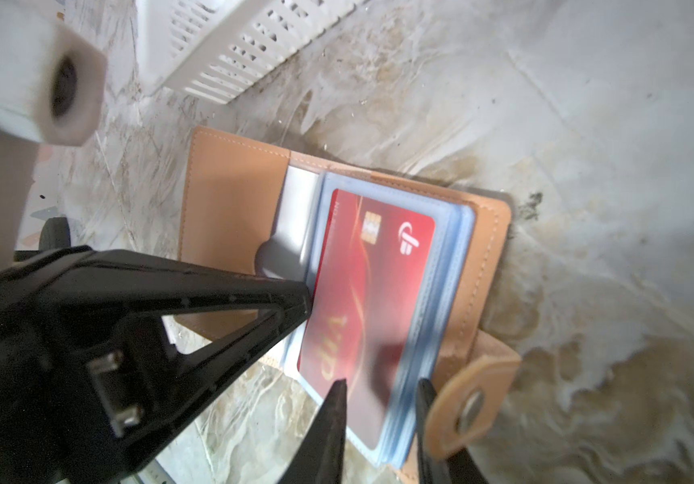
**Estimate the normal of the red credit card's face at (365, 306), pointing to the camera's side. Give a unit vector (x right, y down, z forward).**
[-0.68, 0.00, -0.73]

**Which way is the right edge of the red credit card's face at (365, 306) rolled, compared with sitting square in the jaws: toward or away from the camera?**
Toward

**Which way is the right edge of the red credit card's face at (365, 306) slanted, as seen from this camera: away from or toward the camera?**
Toward

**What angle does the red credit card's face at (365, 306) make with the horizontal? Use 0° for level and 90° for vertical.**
4 degrees

